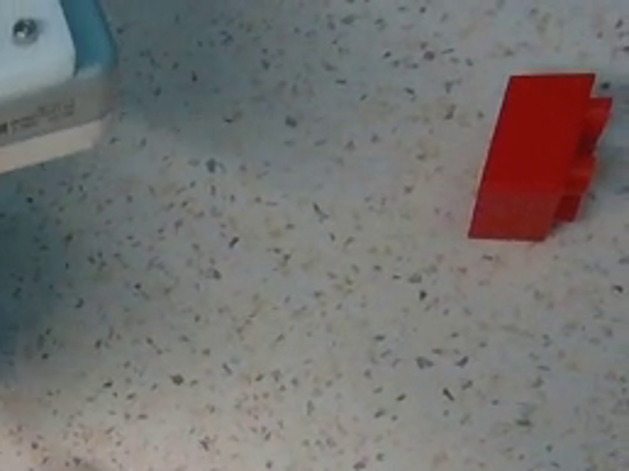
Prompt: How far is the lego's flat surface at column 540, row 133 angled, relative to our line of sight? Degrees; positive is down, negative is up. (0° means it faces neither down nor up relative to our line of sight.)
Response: -29

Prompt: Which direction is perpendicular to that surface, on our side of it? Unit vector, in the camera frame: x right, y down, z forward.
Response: (-0.07, -0.42, -0.90)

